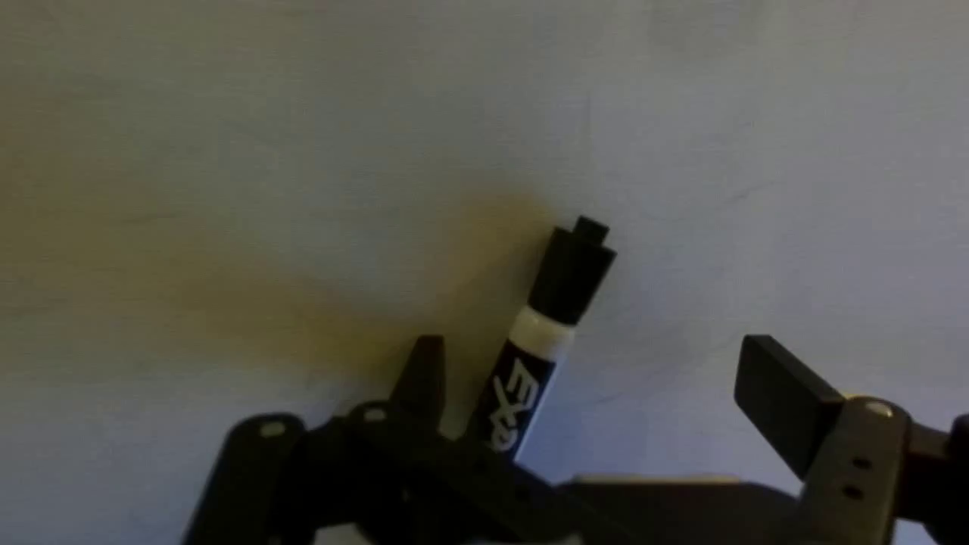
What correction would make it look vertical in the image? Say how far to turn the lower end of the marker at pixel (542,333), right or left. turn it right by 24°
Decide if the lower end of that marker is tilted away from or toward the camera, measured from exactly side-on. away
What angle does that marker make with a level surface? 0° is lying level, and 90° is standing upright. 0°
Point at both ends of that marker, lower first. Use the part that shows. (490,449) and (593,220)
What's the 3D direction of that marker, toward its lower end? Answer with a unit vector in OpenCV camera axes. [-0.39, 0.91, 0.15]
